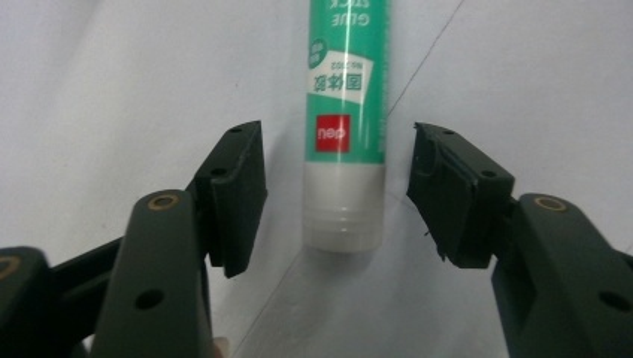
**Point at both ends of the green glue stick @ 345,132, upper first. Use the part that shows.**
347,0 and 343,251

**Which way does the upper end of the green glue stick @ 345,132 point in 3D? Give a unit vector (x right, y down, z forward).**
x=0.01, y=-0.99, z=-0.11

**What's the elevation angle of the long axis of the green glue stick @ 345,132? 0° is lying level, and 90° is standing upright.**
2°

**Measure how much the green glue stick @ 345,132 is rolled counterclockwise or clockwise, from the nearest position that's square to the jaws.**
0°

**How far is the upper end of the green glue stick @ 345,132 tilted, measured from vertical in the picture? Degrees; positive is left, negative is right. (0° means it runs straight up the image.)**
-1

